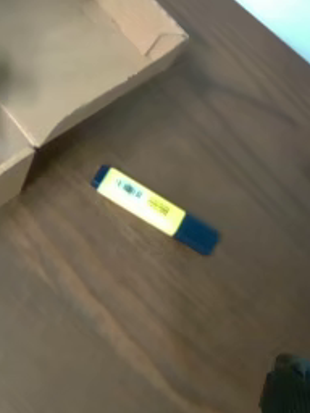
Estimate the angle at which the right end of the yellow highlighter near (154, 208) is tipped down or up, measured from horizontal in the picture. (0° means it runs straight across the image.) Down by 31 degrees
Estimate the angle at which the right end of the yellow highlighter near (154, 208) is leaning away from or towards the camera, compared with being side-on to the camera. Away by 7 degrees
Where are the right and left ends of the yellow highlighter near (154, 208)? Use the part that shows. (216, 245) and (96, 174)
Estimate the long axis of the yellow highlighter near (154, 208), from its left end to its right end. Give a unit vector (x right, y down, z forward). [0.85, 0.52, 0.12]
